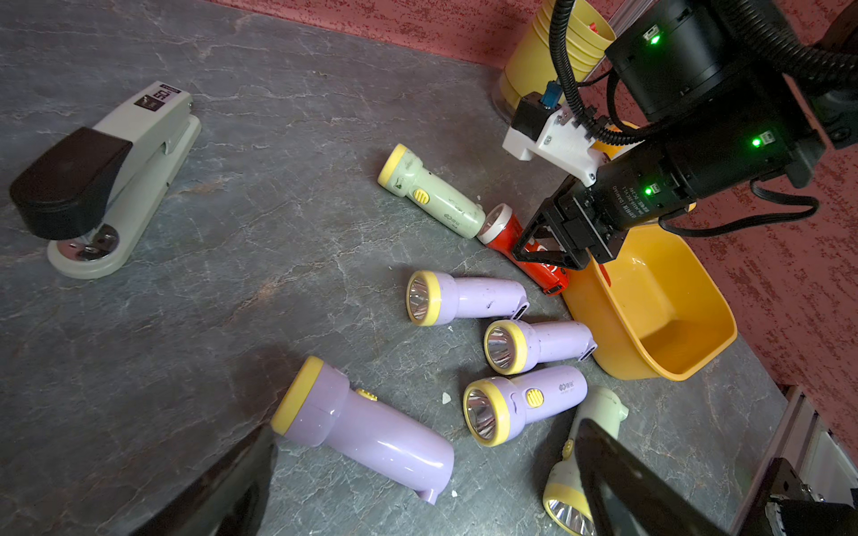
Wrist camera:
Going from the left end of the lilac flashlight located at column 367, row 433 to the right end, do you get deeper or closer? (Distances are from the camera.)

deeper

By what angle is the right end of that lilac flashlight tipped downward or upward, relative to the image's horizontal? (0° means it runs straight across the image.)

27 degrees downward

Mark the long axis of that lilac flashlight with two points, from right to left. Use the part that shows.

column 450, row 475 and column 286, row 391

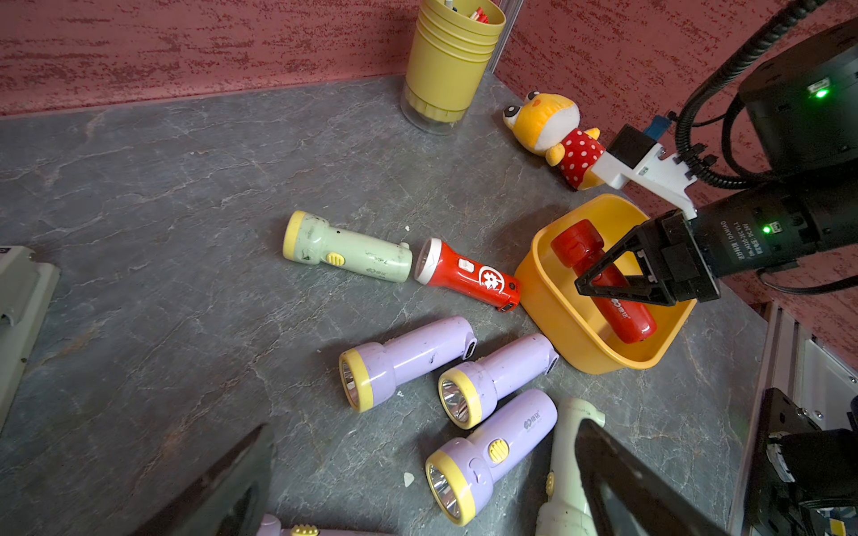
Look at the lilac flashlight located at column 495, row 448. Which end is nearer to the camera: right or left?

the left end

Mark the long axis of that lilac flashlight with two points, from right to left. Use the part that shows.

column 549, row 398 and column 437, row 503

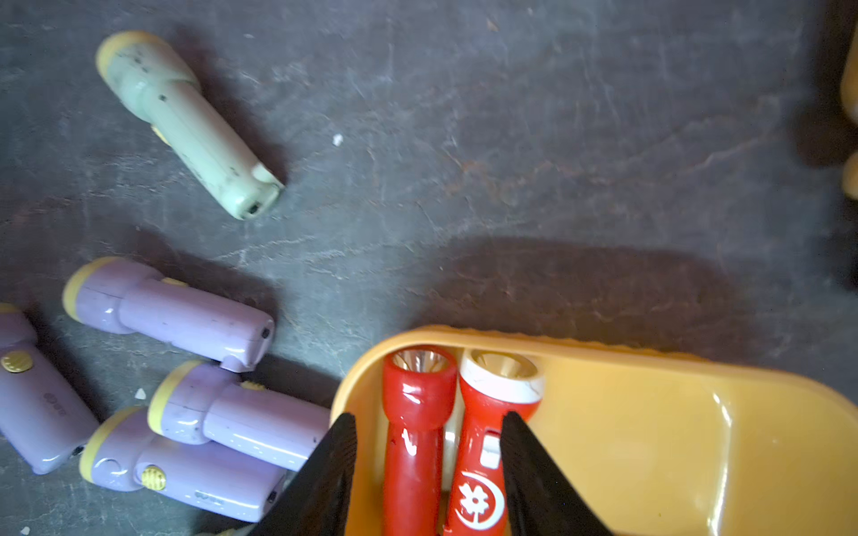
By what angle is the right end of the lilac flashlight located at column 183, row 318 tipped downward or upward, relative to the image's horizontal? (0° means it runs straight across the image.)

21 degrees downward

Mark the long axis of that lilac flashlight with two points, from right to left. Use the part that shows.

column 267, row 349 and column 72, row 276

